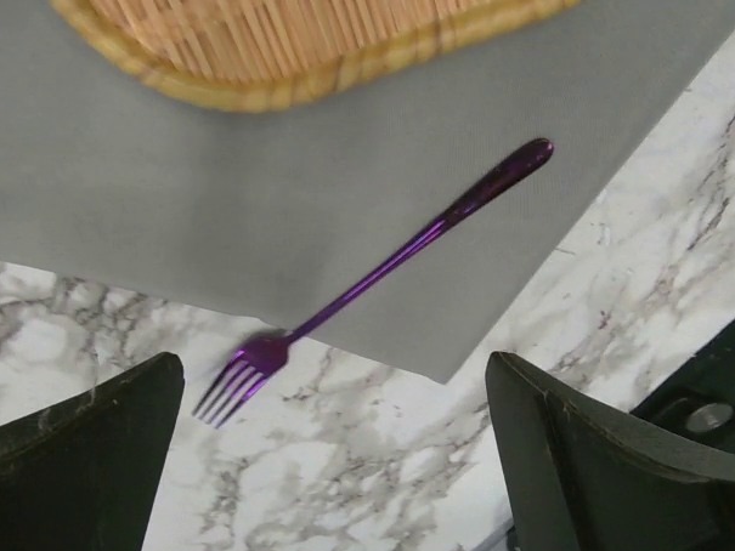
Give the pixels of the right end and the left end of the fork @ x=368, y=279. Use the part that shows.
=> x=549, y=141 and x=192, y=413
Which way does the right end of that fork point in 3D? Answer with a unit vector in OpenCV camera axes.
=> [0.74, -0.56, -0.38]
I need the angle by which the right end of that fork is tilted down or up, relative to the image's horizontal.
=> 37° up.
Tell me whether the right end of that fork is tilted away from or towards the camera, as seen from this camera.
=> Towards.
